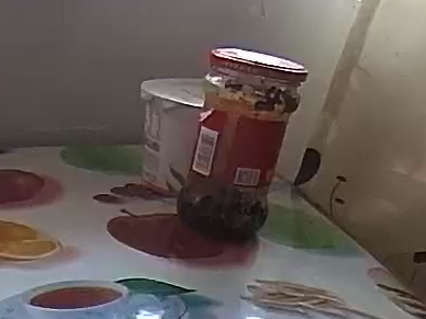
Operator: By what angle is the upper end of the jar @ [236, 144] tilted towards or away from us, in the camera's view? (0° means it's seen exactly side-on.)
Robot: 14° towards.
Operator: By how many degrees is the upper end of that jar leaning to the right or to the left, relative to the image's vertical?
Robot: 13° right.
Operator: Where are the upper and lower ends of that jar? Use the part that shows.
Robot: [258, 53] and [216, 237]
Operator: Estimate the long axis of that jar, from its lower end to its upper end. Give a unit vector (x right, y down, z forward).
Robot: [0.18, -0.95, -0.27]
